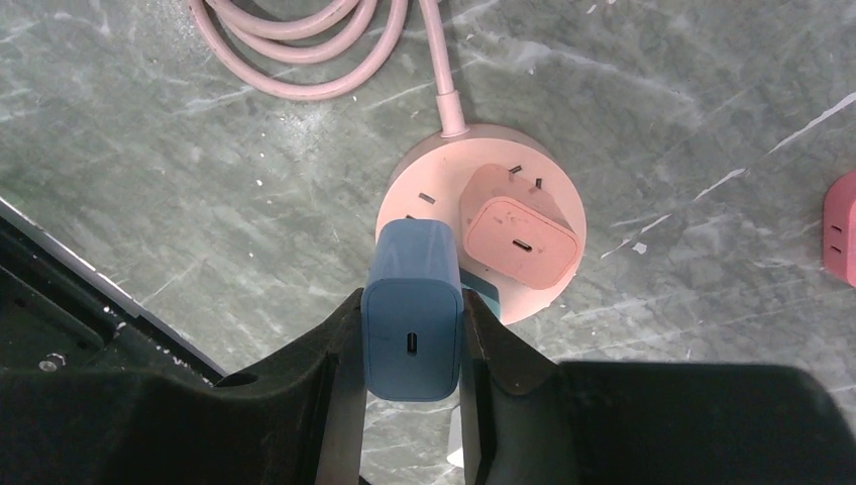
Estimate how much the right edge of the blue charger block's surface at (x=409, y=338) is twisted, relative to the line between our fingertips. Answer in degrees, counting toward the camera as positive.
0

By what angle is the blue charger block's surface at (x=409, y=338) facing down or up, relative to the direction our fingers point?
Up by 29°.

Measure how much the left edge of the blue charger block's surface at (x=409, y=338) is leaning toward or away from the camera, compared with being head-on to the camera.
Away by 4°.

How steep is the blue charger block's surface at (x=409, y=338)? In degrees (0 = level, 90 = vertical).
5°.

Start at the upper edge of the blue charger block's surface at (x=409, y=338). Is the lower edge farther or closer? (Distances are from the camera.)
Farther.

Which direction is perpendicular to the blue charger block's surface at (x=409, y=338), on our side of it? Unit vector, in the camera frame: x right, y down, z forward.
x=-0.02, y=0.37, z=-0.93

